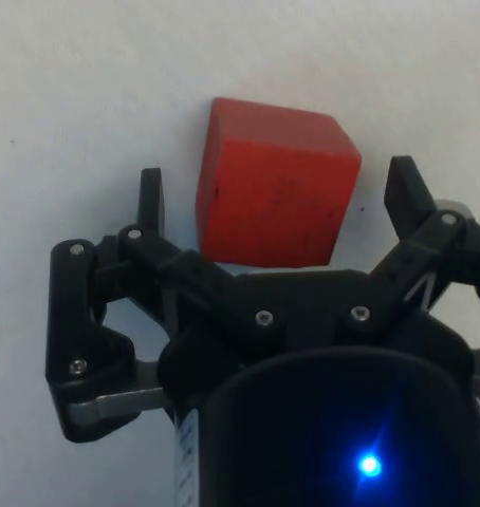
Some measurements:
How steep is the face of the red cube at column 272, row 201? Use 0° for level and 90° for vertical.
5°.

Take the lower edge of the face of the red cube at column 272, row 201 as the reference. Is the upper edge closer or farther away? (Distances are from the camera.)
Closer.

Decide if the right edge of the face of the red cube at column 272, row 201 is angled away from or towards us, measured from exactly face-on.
Away from us.

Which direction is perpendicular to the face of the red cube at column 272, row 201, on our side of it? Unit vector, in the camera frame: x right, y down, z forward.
[0.11, 0.51, -0.85]

